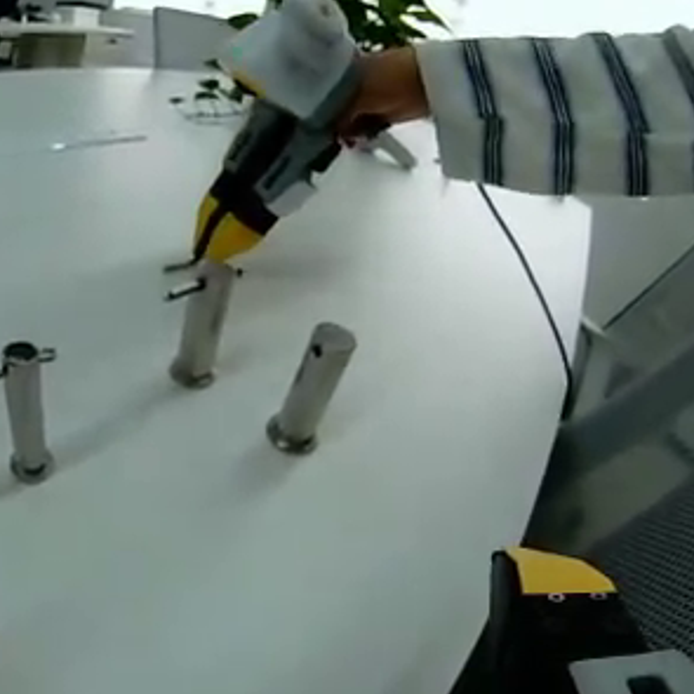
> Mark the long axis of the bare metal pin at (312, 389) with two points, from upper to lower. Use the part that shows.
(340, 325) and (284, 452)
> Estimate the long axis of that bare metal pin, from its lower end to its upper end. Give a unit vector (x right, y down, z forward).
(0.35, -0.77, -0.54)
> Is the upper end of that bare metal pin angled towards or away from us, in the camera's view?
Towards
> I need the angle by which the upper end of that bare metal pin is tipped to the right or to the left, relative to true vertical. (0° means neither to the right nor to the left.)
0 degrees
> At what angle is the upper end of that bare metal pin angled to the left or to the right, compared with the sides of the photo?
24 degrees right
